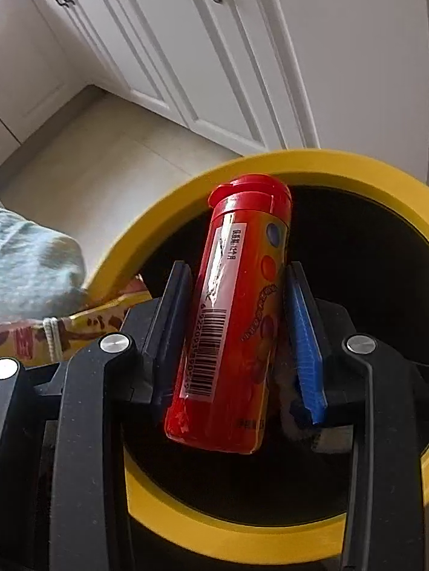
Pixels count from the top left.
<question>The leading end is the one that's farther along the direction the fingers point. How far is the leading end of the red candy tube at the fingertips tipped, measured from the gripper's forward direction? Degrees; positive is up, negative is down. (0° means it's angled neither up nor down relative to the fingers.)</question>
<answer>43</answer>
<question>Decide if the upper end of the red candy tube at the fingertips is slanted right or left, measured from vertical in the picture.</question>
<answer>Right.</answer>
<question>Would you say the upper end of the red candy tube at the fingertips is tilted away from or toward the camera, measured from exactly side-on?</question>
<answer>Away.</answer>
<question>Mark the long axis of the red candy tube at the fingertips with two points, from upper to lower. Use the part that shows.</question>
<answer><258, 173> and <212, 451></answer>
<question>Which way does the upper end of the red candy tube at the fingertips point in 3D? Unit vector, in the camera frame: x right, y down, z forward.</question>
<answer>x=0.18, y=-0.95, z=0.27</answer>
